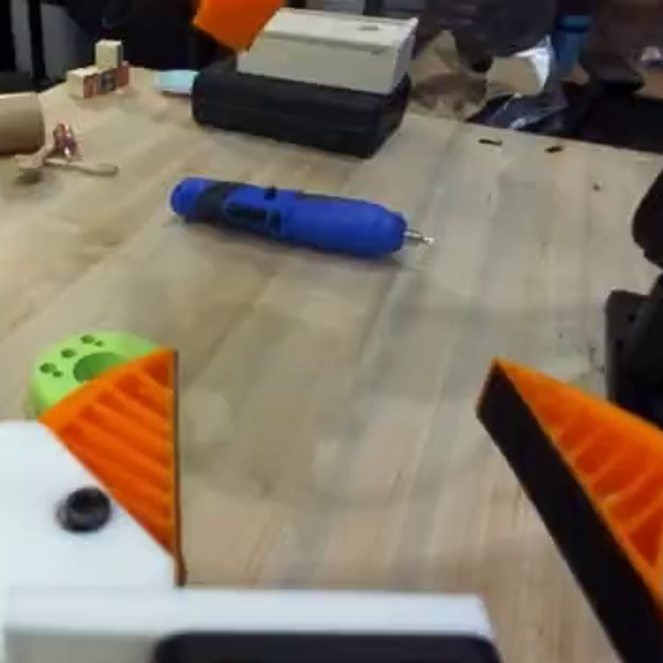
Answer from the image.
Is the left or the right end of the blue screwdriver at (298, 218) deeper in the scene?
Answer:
Left
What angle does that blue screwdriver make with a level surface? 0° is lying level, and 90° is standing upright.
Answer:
1 deg
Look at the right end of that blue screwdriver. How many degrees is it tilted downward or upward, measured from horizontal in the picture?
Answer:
11 deg down
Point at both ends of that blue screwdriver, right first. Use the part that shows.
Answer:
(431, 243) and (171, 193)
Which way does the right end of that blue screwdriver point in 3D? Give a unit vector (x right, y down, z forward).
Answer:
(0.96, 0.24, -0.12)
